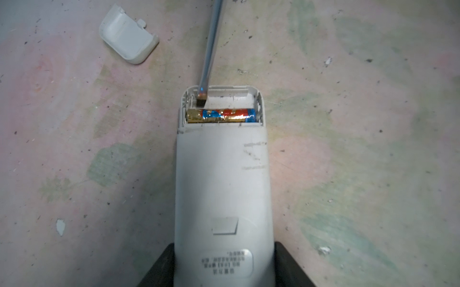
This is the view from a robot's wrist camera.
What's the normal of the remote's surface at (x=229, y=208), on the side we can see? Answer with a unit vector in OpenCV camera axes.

x=0.03, y=-0.26, z=-0.96

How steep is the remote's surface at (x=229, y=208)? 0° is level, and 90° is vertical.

11 deg

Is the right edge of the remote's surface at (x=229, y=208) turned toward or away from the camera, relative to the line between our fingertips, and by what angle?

toward the camera by 1 deg

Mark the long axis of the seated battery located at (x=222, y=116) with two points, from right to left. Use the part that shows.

(x=258, y=116) and (x=185, y=116)

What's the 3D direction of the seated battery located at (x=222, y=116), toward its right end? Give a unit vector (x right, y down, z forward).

x=1.00, y=0.00, z=0.05

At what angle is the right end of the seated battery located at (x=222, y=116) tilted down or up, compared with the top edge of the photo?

0 deg

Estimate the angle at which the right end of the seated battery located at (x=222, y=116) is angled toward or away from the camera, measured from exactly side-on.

0 deg

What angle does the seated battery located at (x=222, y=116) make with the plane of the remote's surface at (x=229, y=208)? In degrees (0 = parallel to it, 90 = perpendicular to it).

1 deg

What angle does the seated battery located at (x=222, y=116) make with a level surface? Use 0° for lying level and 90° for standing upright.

13 deg

